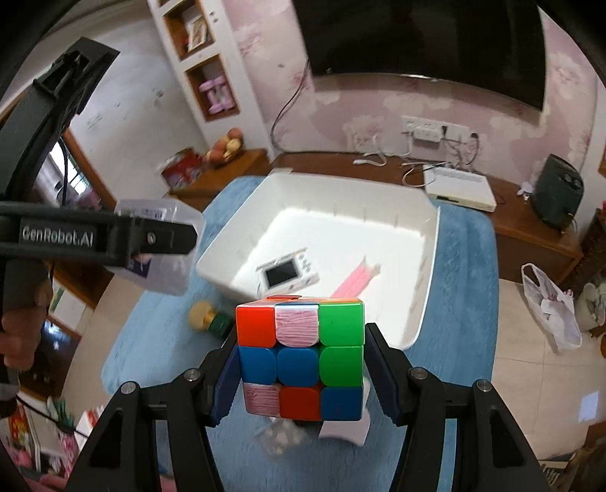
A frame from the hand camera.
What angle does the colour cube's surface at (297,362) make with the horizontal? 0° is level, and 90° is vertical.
33°
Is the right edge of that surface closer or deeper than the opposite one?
Closer
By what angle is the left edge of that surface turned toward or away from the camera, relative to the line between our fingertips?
10° away from the camera
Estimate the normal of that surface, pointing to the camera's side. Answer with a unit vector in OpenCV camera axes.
(-0.18, -0.11, -0.98)
